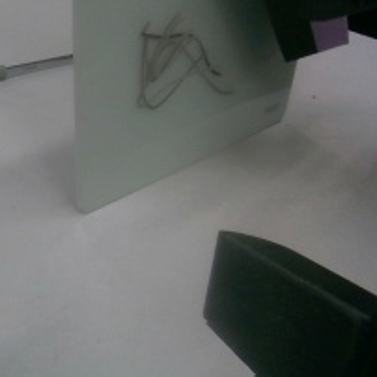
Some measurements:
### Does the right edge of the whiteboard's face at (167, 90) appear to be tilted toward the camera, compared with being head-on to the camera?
no

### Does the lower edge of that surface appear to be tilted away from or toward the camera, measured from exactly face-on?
away

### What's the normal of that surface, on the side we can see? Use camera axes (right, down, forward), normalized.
[0.84, 0.29, -0.46]

